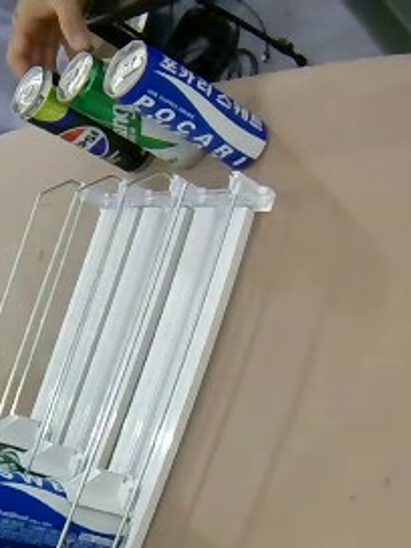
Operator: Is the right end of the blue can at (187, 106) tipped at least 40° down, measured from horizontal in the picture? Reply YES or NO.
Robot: NO
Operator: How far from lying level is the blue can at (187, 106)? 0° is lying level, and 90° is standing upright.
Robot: 88°
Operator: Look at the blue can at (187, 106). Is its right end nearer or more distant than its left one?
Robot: more distant
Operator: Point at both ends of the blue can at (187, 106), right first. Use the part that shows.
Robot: (260, 154) and (111, 61)
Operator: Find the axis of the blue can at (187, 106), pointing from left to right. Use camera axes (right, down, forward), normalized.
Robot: [0.71, 0.37, 0.60]
